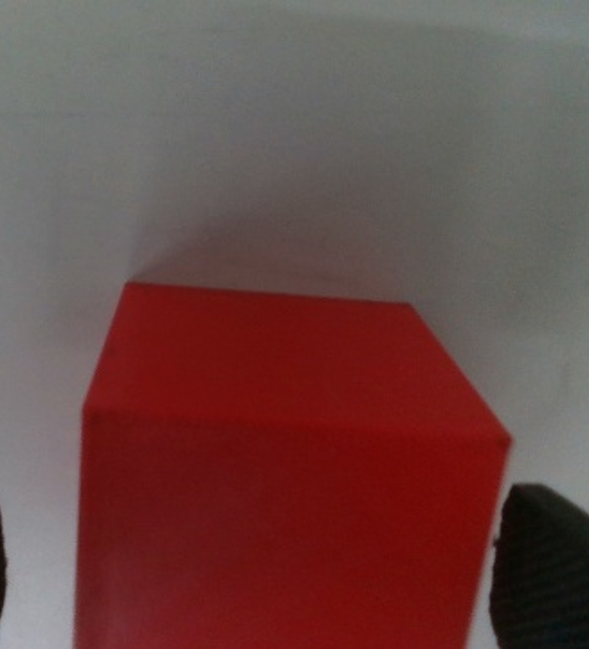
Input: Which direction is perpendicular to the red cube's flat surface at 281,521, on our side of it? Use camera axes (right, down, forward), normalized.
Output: [0.12, 0.31, -0.94]
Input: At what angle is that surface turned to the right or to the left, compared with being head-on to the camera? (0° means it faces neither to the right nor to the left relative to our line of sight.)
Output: 6 degrees to the right.
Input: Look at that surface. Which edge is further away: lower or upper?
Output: The lower edge.
